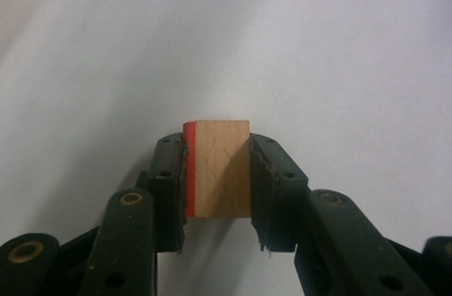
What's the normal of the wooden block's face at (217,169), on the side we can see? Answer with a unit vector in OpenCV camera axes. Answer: (0.17, -0.12, -0.98)
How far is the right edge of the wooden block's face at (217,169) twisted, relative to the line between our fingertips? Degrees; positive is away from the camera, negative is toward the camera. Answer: 2
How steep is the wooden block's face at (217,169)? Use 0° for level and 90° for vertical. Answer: 4°
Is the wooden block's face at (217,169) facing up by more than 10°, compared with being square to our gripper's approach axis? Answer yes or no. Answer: yes
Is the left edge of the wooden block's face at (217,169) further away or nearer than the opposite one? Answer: nearer
